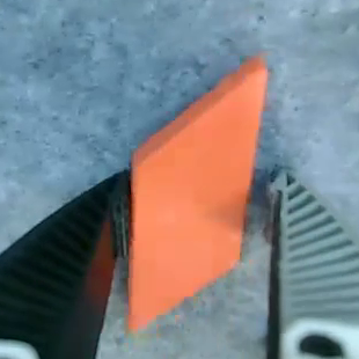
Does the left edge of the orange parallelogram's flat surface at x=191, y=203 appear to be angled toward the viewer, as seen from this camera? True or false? true
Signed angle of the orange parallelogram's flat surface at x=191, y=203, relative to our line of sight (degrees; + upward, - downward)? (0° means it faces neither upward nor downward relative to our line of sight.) -38
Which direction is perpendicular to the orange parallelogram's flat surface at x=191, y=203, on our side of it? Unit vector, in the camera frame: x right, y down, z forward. [0.14, 0.58, -0.80]
